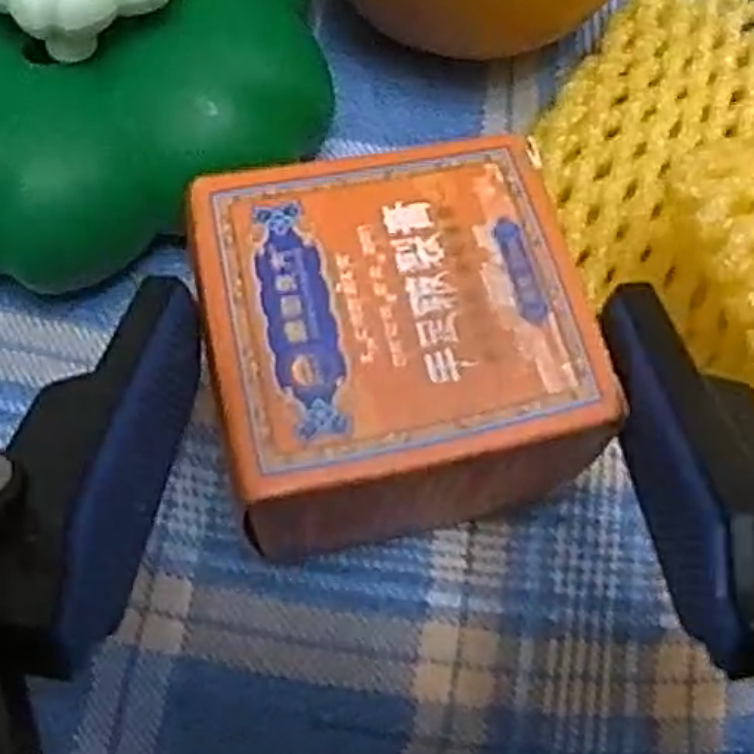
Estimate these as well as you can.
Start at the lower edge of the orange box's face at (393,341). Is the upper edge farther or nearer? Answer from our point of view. farther
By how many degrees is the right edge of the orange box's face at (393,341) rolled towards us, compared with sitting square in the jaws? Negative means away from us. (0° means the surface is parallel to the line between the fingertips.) -3
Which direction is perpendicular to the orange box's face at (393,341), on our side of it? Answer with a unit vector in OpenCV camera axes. x=0.03, y=-0.31, z=-0.95
